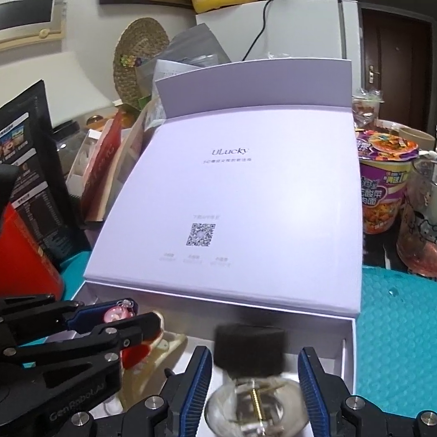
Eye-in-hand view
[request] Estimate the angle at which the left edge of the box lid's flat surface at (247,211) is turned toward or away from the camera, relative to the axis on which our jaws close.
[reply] Away by 11°
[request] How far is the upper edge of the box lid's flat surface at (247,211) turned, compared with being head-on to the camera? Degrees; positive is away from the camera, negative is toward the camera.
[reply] 37
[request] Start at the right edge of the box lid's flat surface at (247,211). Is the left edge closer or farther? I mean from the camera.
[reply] Farther
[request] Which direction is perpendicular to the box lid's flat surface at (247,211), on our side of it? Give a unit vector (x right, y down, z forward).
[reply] [-0.31, -0.57, -0.76]
